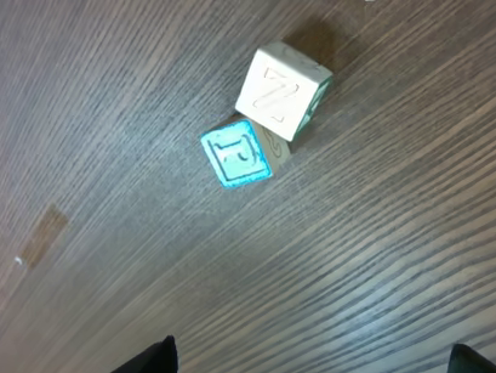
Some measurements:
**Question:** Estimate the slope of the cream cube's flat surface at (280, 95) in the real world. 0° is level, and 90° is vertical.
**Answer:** 1°

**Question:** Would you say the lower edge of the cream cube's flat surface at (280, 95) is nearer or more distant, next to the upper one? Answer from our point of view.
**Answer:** more distant

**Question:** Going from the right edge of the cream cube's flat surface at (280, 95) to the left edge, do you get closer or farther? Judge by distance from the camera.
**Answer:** farther

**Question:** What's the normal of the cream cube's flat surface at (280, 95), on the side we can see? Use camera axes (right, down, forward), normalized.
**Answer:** x=-0.40, y=0.39, z=-0.83

